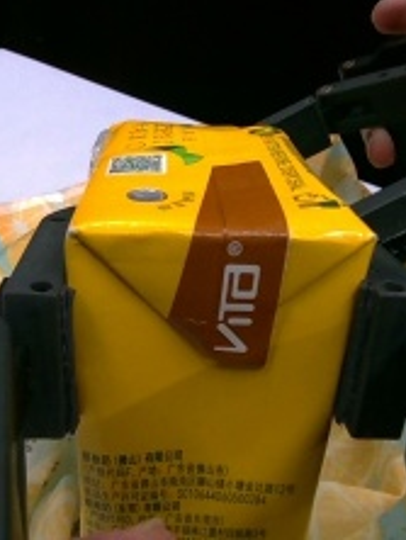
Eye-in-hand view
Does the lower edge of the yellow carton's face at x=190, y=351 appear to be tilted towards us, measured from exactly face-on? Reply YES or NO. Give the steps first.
Normal (right, down, forward): x=0.04, y=0.46, z=-0.88
Result: NO
